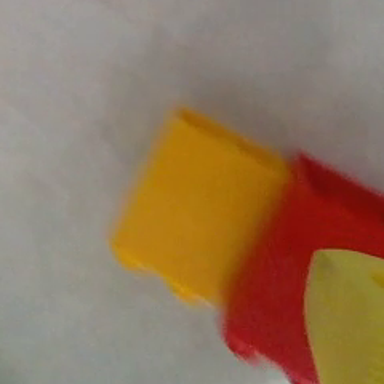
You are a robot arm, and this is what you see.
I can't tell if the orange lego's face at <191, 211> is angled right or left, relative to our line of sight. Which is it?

left

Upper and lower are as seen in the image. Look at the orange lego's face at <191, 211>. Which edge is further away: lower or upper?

the lower edge

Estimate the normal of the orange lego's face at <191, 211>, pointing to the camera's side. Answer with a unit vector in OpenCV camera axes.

(-0.13, 0.30, -0.94)

